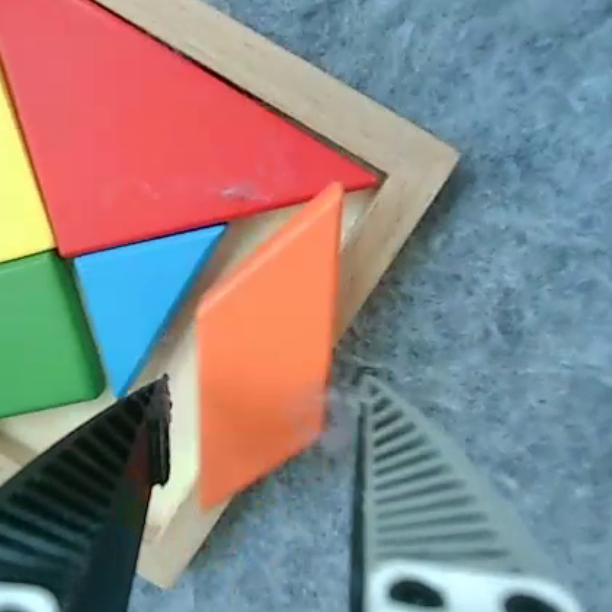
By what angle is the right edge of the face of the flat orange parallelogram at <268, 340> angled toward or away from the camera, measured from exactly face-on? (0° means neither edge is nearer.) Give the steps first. Normal (right, down, forward): (-0.02, 0.30, -0.95)
Result: Toward the camera by 4°
